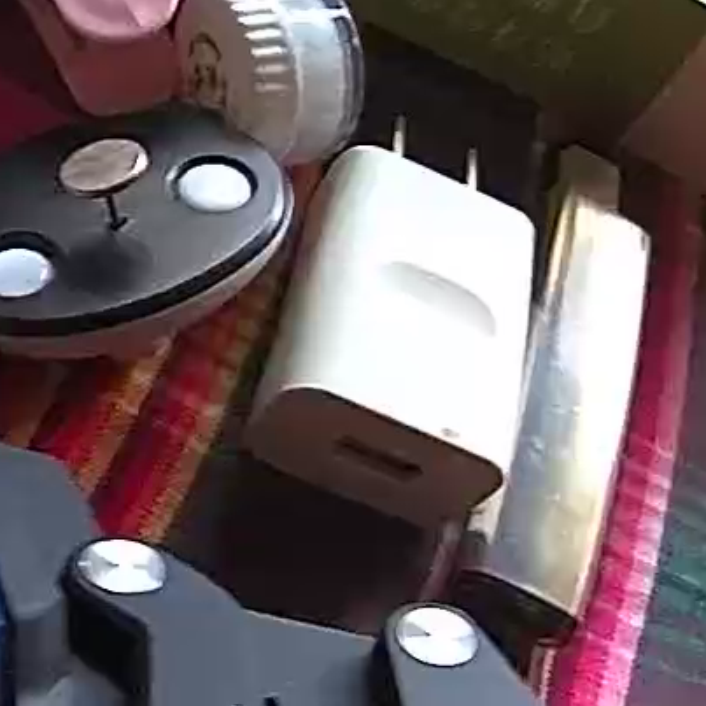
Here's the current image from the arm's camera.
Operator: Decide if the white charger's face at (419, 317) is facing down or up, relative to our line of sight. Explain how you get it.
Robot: Normal (right, down, forward): x=0.42, y=-0.44, z=-0.79
Result: Up.
